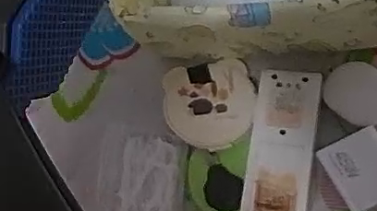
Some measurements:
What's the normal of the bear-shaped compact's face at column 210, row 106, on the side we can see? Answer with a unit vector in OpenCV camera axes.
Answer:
x=-0.31, y=-0.39, z=-0.87
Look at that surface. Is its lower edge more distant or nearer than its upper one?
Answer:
Nearer
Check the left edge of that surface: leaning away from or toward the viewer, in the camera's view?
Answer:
Away from the viewer
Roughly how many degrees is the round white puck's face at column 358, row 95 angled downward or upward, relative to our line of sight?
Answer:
12 deg upward
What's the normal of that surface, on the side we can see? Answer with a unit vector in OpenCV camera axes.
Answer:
x=-0.31, y=-0.20, z=-0.93
